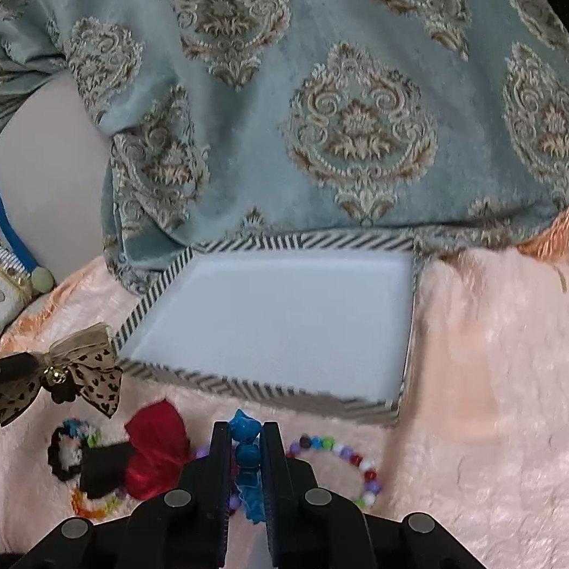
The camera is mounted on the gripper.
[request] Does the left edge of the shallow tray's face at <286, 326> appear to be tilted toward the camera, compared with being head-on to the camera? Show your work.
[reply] Normal (right, down, forward): [-0.24, -0.78, -0.58]
Result: no
